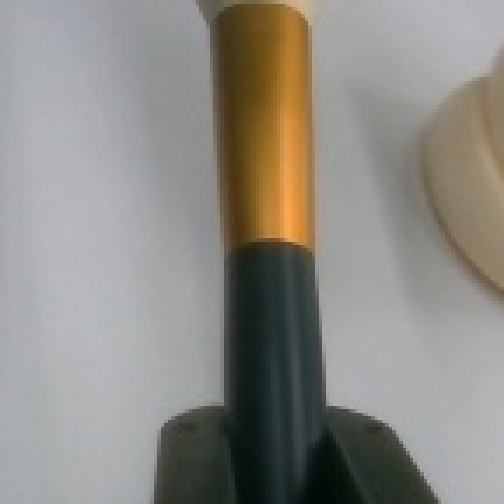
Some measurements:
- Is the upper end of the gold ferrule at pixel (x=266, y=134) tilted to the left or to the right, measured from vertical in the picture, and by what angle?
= To the left by 2 deg
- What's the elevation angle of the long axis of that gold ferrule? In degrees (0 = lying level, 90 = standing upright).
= 14 deg
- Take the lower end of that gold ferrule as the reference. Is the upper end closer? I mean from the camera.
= Nope
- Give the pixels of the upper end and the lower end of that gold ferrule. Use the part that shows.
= (x=261, y=2) and (x=271, y=253)
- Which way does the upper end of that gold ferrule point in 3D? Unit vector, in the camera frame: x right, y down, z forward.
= (-0.04, -0.94, 0.33)
